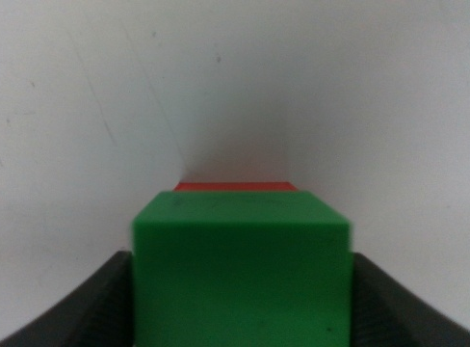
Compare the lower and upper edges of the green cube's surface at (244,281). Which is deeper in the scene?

Lower.

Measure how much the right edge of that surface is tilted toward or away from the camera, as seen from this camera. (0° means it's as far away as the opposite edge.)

5° away.

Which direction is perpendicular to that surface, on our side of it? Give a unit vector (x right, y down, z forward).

[0.07, 0.08, -0.99]

